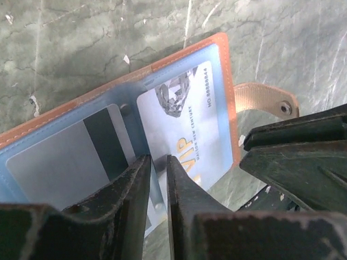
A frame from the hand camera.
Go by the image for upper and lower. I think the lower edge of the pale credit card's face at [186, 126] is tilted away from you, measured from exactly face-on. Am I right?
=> yes
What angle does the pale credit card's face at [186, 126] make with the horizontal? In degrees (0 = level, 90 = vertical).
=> 3 degrees
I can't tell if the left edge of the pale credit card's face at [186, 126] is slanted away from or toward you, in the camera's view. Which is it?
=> toward
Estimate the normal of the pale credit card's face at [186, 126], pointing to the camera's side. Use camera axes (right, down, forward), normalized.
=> x=0.65, y=0.26, z=-0.71
